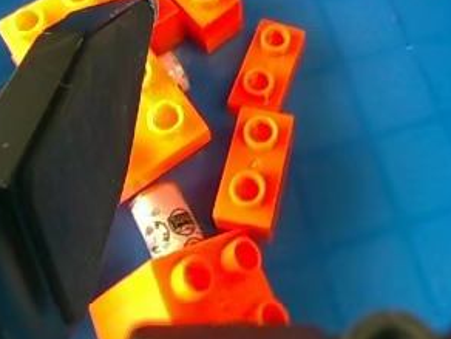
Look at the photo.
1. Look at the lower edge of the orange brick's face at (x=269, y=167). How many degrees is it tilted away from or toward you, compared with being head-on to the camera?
Toward by 21°
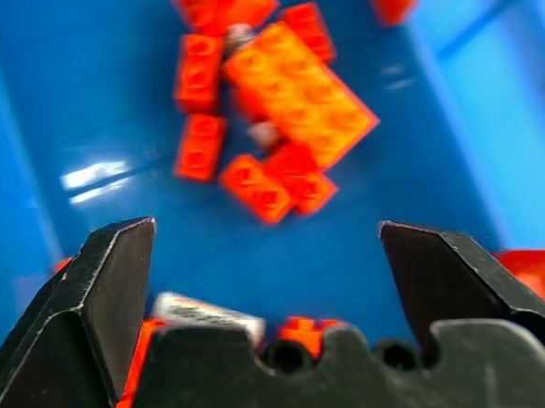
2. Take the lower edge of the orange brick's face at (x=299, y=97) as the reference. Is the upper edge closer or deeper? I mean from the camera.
Deeper
